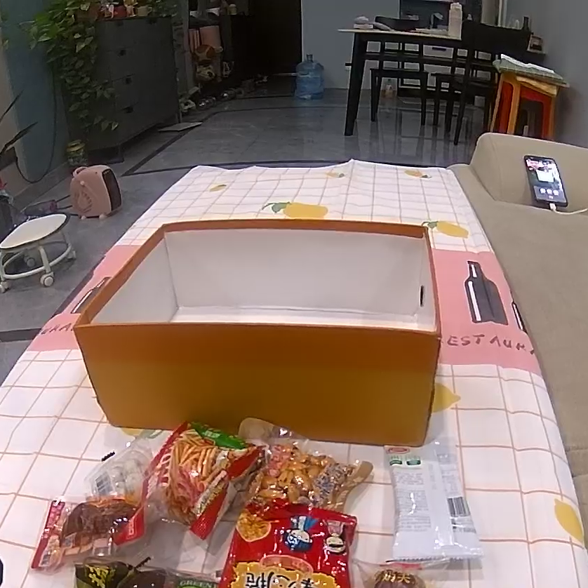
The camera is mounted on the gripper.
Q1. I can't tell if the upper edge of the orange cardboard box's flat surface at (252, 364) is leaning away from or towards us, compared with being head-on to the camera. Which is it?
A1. Towards

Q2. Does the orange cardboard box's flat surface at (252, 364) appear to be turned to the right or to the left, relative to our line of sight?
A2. Left

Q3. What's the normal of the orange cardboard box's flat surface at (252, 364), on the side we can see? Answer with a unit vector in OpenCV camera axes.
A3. [-0.16, 0.48, -0.86]

